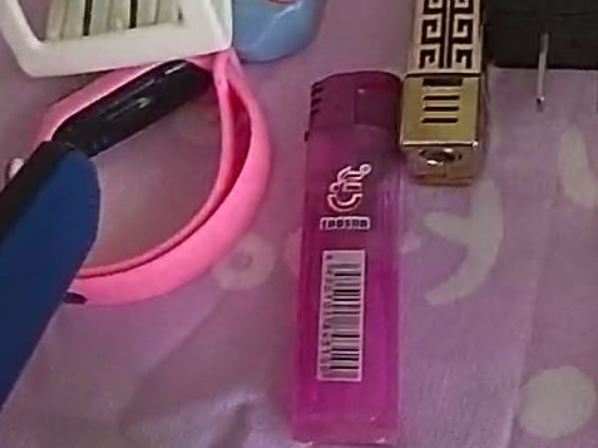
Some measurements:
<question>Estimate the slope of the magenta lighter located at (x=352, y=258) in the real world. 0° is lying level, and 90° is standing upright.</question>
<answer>1°</answer>
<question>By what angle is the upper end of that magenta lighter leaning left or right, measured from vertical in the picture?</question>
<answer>right by 1°</answer>
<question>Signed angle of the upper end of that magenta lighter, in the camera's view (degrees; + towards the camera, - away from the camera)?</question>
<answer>-18</answer>
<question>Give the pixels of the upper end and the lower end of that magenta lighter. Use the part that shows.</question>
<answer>(x=355, y=71) and (x=351, y=444)</answer>
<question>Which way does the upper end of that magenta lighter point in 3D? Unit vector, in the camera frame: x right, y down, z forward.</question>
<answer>(0.05, -0.94, 0.34)</answer>
